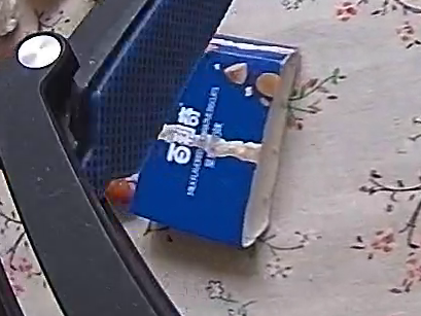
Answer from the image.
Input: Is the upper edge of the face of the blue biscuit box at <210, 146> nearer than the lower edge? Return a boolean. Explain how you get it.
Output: Normal (right, down, forward): x=-0.37, y=-0.25, z=-0.90
Result: False
